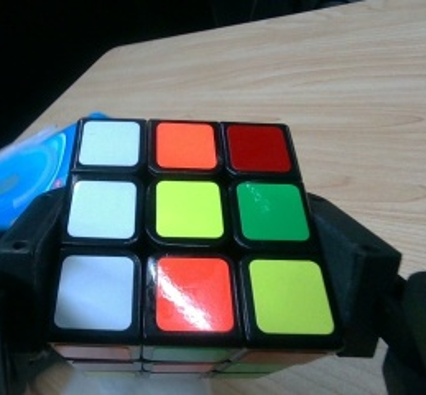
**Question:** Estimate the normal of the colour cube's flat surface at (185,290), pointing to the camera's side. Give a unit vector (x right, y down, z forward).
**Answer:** [0.14, -0.53, -0.84]

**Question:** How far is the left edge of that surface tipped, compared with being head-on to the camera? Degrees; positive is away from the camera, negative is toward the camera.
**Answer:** -5

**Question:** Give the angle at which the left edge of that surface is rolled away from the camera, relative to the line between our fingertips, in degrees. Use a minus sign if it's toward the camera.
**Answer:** 2

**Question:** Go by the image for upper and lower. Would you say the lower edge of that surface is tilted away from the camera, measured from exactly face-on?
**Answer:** No.

